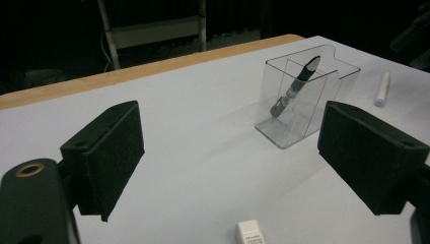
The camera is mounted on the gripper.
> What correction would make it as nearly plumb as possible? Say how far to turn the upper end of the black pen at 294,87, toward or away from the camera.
Turn it 12 degrees away from the camera
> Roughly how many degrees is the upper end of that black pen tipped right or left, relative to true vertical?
18 degrees right
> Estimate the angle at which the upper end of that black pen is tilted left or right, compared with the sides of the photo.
38 degrees right
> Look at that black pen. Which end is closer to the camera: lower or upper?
Upper
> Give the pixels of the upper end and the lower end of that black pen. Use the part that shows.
319,56 and 272,116
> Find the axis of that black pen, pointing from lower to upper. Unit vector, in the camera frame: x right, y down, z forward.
x=0.22, y=-0.53, z=-0.82
